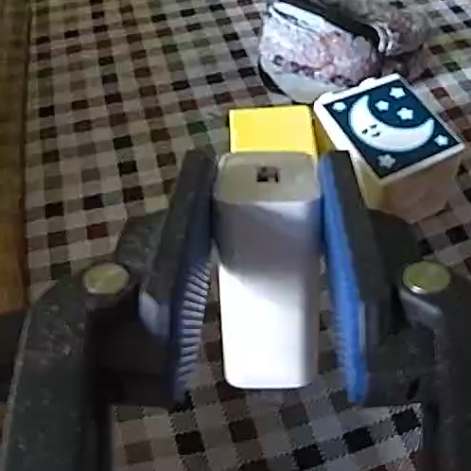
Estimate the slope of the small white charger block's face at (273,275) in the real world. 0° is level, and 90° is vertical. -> 63°
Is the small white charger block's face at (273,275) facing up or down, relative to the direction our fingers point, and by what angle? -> up by 6°
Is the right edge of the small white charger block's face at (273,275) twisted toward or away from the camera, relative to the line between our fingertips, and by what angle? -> away by 1°
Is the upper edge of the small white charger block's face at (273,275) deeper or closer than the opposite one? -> closer
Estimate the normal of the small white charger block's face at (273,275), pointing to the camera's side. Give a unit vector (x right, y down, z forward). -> (-0.01, 0.51, -0.86)
